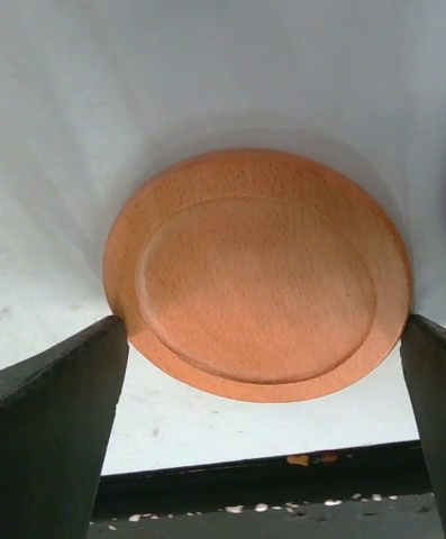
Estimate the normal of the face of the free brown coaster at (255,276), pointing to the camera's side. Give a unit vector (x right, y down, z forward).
(-0.16, 0.51, -0.85)
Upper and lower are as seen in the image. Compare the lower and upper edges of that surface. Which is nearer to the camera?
Upper.
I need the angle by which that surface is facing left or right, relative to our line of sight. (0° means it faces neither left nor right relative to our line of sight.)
Left by 7°.
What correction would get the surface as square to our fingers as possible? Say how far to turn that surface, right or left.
Turn it right by 5°.
